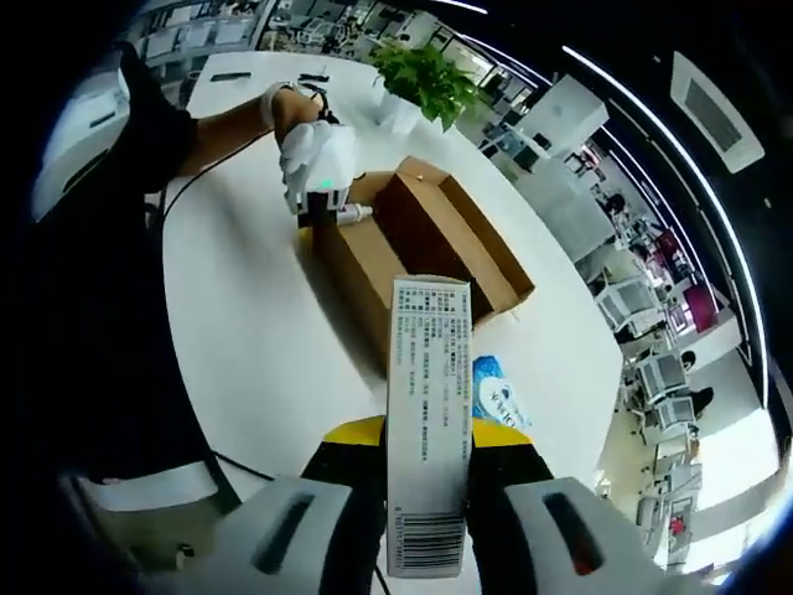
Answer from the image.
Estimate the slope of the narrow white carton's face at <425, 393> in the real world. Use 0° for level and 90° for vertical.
27°.
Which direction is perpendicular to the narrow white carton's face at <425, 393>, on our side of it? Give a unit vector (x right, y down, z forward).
x=0.02, y=-0.32, z=-0.95
